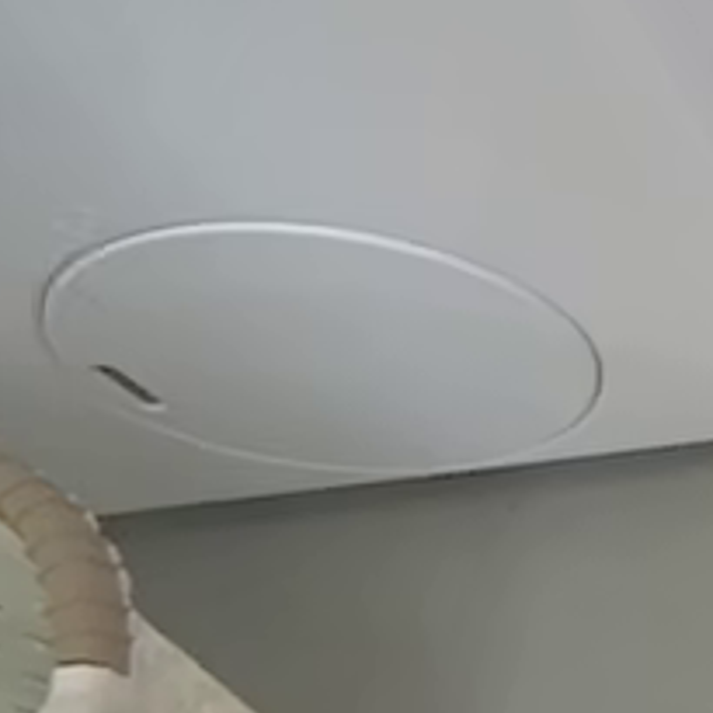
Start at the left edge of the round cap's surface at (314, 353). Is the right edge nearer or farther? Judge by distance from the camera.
nearer
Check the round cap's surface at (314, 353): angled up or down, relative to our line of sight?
down
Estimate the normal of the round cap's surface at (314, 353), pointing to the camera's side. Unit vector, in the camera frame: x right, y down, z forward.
x=-0.18, y=0.85, z=-0.50
